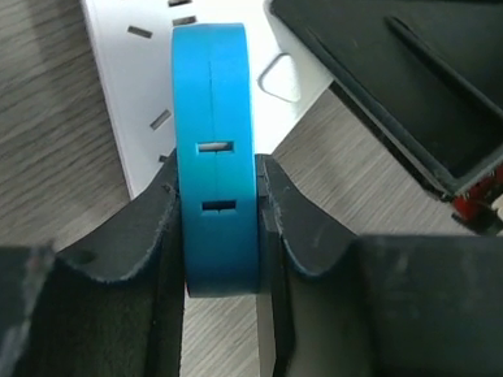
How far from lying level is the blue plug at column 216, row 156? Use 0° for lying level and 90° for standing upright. 3 deg
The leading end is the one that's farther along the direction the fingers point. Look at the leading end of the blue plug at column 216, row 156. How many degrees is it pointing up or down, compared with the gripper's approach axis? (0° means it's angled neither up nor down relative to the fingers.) Up by 41 deg
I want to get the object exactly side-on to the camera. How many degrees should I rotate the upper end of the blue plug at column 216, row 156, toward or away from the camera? Turn it away from the camera by 8 deg
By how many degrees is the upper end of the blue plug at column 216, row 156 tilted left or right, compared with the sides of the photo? Left by 4 deg
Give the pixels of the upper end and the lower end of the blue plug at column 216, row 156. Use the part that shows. column 206, row 23 and column 225, row 296
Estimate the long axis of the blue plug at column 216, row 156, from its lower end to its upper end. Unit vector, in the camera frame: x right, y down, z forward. (-0.07, -0.98, -0.19)
